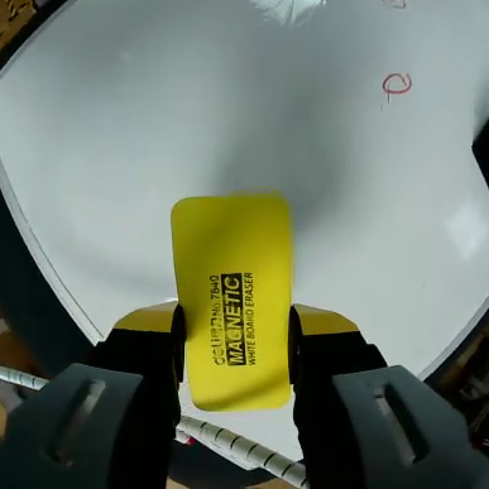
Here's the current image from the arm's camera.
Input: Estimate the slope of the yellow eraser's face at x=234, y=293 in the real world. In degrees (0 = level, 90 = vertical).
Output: 7 degrees
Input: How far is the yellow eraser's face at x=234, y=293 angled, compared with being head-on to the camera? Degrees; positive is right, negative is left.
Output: 1
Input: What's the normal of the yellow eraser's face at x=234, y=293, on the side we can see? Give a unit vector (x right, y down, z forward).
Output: x=0.05, y=0.05, z=-1.00
